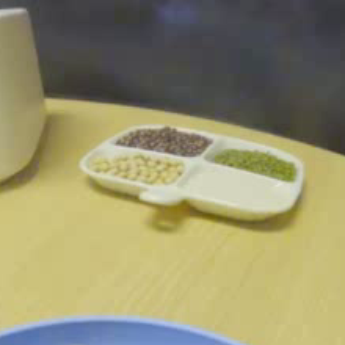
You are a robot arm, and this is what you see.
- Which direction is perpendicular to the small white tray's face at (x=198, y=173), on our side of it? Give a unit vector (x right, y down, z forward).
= [0.09, -0.90, -0.43]
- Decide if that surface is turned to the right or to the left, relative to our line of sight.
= right
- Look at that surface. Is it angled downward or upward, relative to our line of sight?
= up
